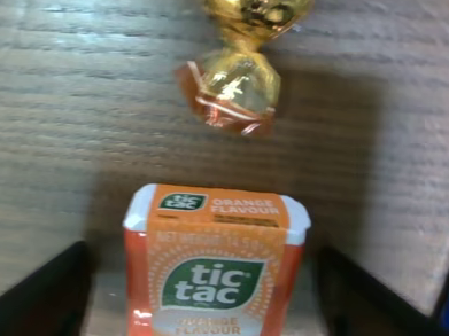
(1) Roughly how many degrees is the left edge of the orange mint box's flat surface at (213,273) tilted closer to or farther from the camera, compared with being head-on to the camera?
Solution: Closer by 1 degree
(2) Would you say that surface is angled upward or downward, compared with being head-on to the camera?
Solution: Down
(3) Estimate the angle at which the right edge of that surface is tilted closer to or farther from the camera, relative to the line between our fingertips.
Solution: Farther by 2 degrees
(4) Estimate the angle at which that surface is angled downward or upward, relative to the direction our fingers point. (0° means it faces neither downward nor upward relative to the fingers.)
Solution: Up by 6 degrees
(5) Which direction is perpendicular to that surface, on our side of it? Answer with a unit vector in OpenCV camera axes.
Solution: x=0.04, y=0.44, z=-0.90
